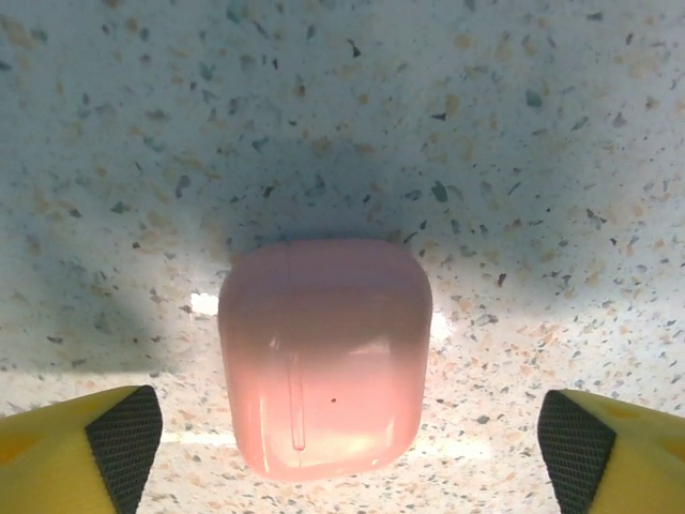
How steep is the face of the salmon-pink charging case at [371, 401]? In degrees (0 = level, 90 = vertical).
9 degrees.
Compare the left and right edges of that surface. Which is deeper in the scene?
The right edge.
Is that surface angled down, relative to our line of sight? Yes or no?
Yes.
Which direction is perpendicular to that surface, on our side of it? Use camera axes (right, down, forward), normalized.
x=0.27, y=0.37, z=-0.89
